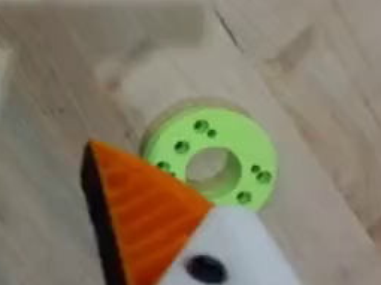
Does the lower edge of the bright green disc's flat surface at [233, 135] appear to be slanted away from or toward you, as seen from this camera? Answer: Away from me.
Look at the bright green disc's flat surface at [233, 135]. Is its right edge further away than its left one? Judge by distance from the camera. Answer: Yes.
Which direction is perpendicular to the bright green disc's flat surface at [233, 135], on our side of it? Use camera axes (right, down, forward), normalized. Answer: x=0.31, y=0.20, z=-0.93
